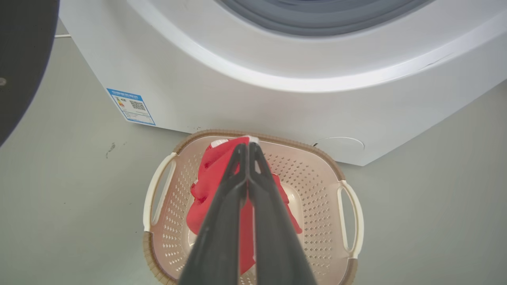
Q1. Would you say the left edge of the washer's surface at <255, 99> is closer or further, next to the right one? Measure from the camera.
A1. Further

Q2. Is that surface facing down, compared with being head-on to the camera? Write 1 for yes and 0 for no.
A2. 1

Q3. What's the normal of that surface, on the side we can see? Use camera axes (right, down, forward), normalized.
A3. (-0.14, 0.86, -0.50)

